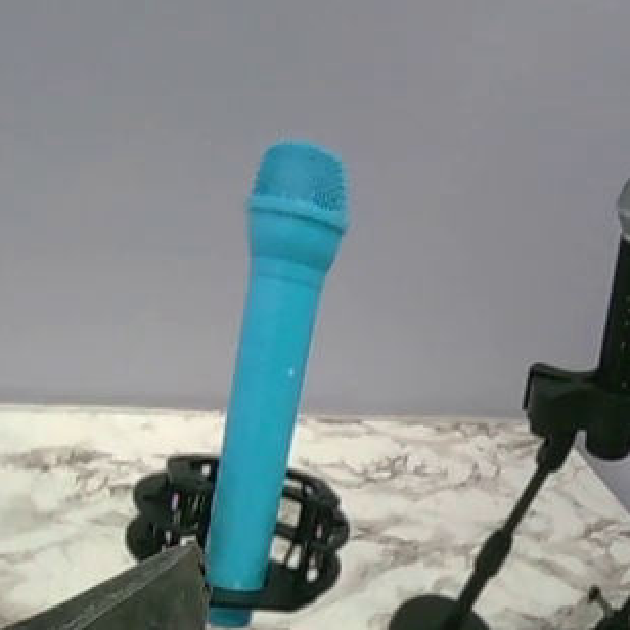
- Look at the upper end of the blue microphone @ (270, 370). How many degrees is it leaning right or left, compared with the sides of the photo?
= Right by 9°.
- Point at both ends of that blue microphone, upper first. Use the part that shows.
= (308, 143) and (234, 590)
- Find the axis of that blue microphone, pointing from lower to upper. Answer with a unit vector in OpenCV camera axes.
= x=0.18, y=-0.98, z=0.04
